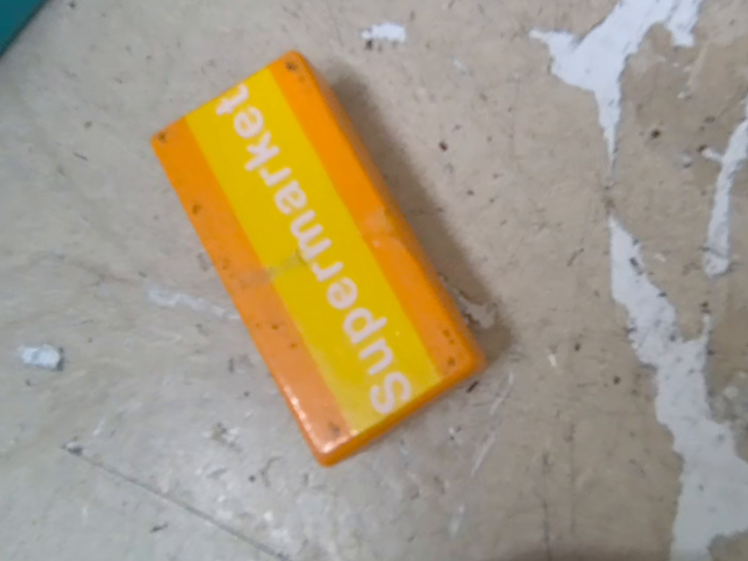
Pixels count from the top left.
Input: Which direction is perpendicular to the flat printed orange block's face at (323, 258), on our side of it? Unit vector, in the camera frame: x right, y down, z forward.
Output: [-0.28, -0.16, -0.95]
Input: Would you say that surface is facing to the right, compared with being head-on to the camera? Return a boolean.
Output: false
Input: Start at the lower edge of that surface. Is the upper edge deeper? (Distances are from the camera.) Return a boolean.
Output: true
